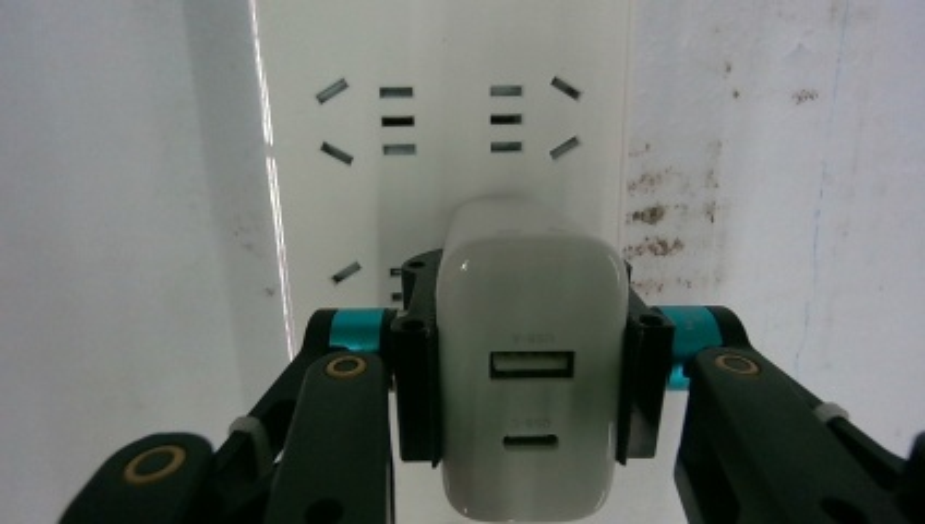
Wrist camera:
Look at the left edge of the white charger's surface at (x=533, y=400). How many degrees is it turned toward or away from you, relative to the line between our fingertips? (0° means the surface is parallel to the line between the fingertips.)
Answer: 1° toward me
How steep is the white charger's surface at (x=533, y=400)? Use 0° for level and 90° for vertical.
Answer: 4°
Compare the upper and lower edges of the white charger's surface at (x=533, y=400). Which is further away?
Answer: the lower edge
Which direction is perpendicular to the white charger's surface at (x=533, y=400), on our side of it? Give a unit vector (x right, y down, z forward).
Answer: x=0.03, y=0.23, z=-0.97
